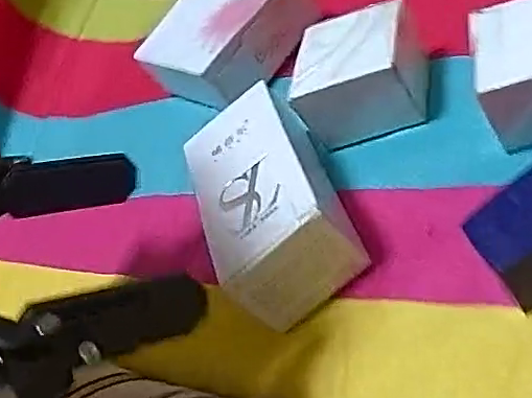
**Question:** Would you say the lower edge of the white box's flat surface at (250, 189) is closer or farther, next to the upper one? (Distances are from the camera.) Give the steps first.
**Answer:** Normal (right, down, forward): [-0.59, -0.53, -0.61]
Result: Closer.

